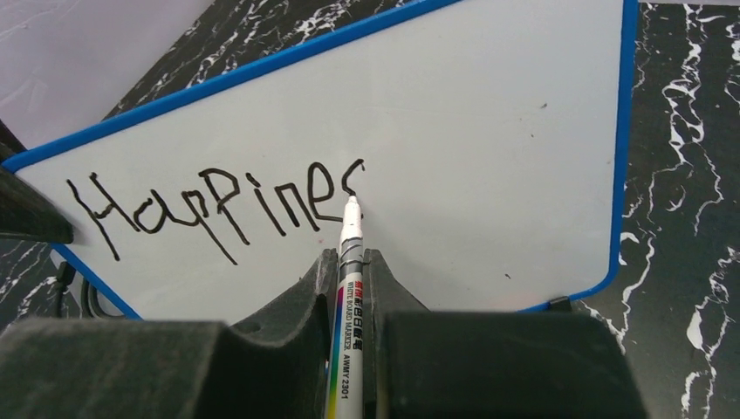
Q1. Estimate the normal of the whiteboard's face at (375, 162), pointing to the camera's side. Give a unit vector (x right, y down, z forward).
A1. x=0.07, y=0.50, z=-0.86

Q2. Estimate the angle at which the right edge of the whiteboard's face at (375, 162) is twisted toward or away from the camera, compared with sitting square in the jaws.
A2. Away by 3°.

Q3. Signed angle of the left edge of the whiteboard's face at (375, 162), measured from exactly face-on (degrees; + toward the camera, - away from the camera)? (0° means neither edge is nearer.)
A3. 5

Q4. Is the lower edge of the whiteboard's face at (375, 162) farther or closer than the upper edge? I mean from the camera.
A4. Farther.

